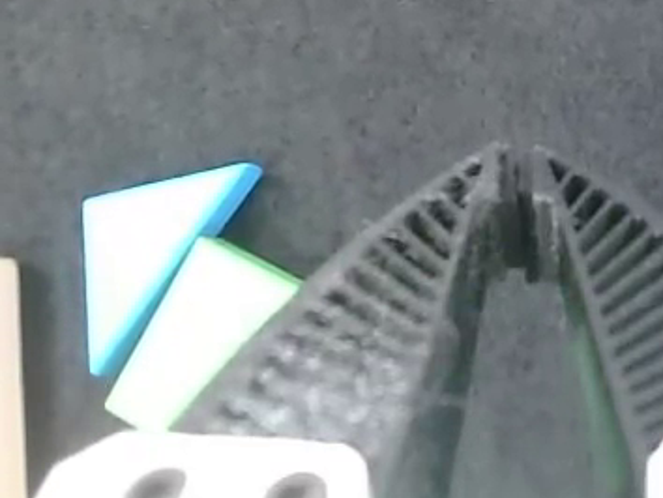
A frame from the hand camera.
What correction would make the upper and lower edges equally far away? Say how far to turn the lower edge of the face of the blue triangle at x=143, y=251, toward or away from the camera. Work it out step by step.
Normal (right, down, forward): (-0.34, -0.04, -0.94)
Result: Turn it away from the camera by 4°.
